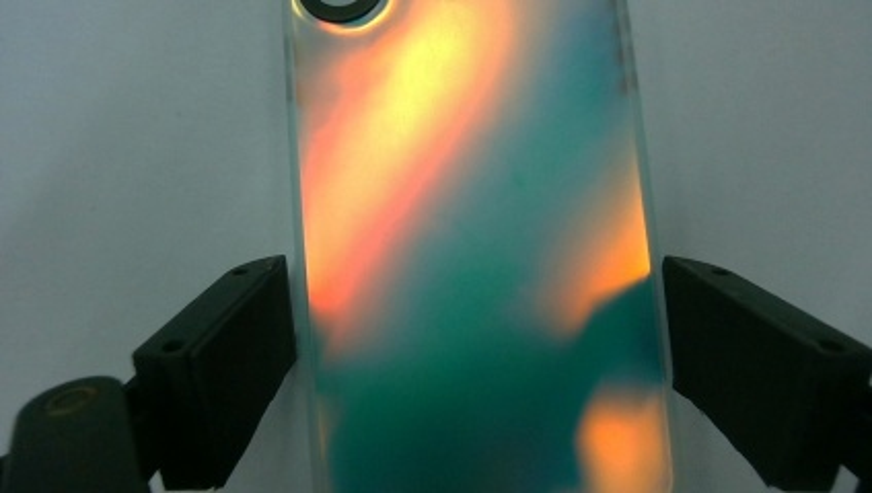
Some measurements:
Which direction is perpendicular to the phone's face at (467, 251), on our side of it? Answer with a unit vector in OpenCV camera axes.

(0.03, -0.07, -1.00)

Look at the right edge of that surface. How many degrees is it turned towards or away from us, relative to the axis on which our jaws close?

2 degrees away from us

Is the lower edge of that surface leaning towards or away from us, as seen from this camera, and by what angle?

3 degrees towards us

